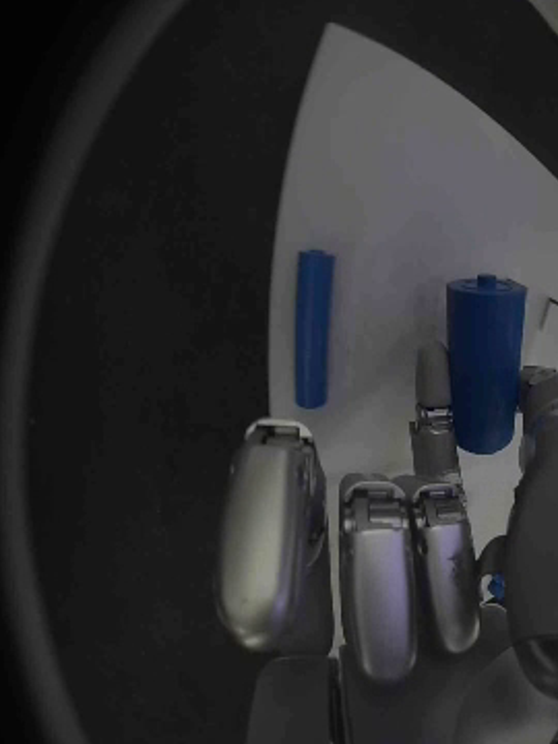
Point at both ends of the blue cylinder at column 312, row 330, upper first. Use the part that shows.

column 317, row 250 and column 311, row 408

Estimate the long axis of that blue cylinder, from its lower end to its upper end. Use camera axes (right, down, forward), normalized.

x=-0.04, y=-0.96, z=-0.26

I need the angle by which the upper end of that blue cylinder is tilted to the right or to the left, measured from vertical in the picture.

2° to the right.

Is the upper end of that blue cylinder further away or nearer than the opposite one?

Nearer.

